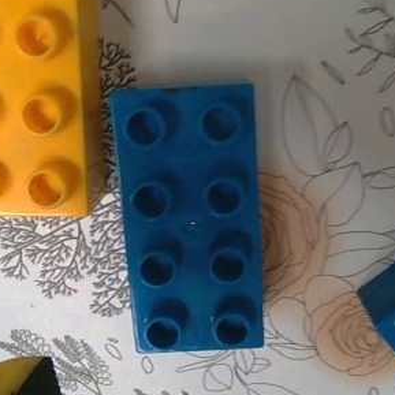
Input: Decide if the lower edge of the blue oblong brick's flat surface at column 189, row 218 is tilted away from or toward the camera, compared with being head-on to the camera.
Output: Away from the camera
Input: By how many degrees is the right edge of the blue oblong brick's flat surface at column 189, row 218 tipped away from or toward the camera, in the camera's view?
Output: Toward the camera by 4 deg
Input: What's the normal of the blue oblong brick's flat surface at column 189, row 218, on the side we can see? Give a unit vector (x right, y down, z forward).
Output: (-0.05, 0.27, -0.96)
